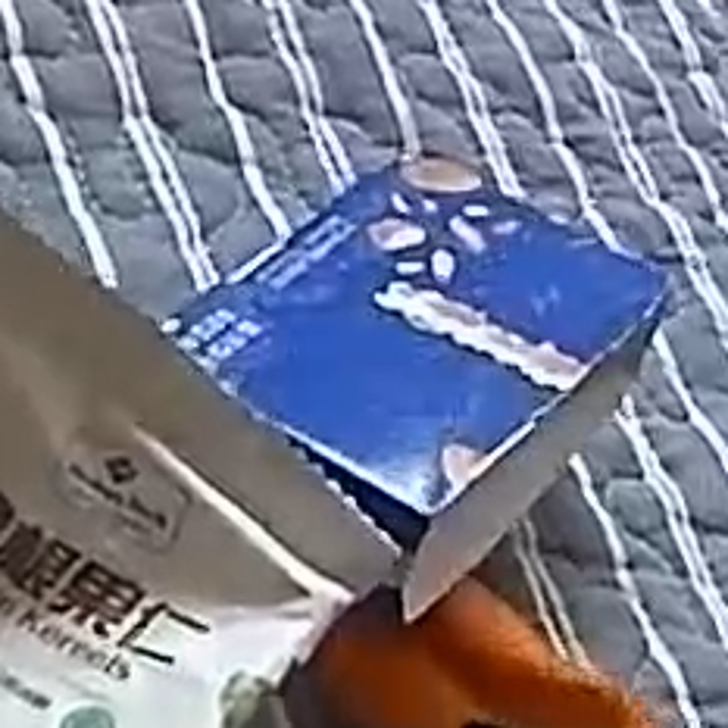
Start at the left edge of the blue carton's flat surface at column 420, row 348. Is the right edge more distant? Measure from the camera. Yes
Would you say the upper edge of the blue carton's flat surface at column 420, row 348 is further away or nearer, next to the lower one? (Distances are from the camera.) Further away
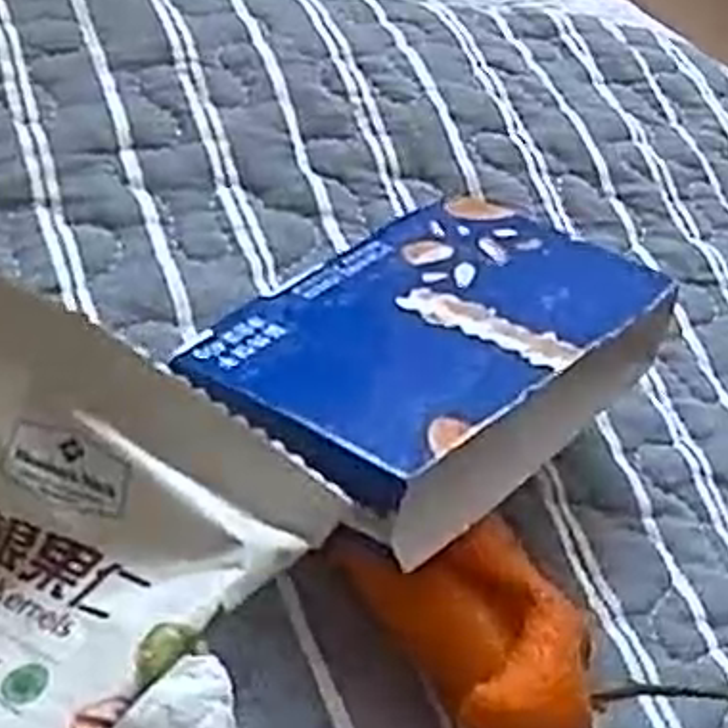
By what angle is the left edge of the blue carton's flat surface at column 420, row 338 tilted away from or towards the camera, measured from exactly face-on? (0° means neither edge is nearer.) Towards by 4 degrees
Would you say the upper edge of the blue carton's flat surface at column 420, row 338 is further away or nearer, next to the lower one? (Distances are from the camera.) Further away
